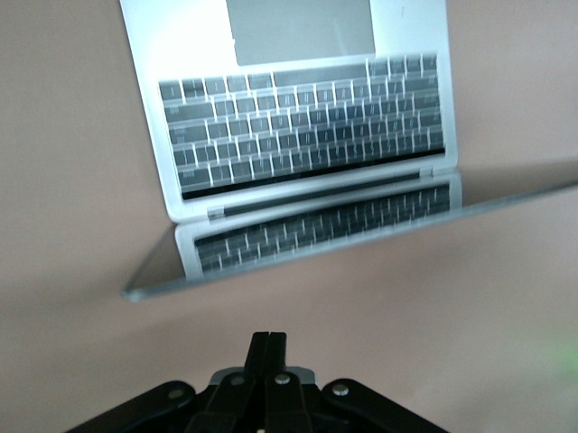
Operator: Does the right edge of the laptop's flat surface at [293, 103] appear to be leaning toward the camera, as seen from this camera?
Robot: No.
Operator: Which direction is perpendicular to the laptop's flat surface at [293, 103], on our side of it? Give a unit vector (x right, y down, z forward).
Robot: x=0.26, y=0.14, z=-0.96
